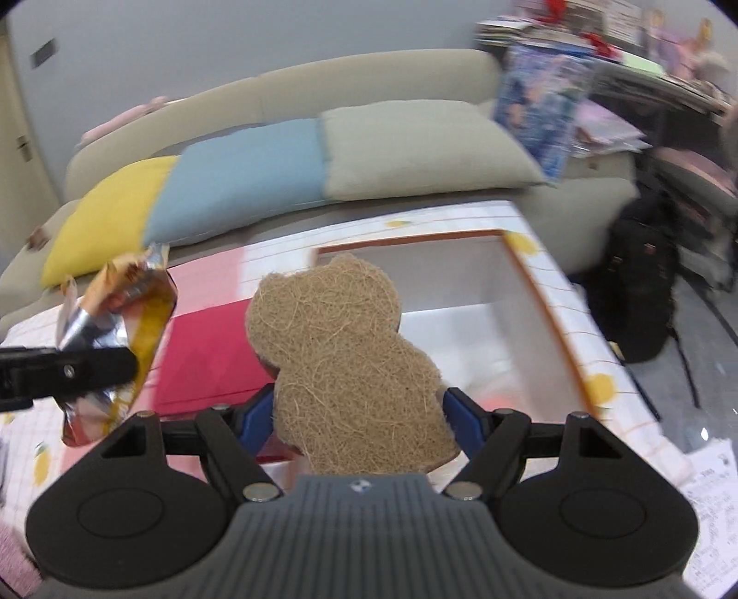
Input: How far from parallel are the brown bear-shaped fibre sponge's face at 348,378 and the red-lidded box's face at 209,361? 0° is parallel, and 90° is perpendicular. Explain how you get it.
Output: Normal (right, down, forward): (0.02, -0.56, -0.83)
Other normal: (-0.11, -0.72, -0.68)
Result: 15 degrees
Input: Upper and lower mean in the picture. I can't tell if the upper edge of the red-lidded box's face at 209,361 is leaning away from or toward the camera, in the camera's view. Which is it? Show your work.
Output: Normal (right, down, forward): (-0.11, -0.72, -0.68)
Result: Away
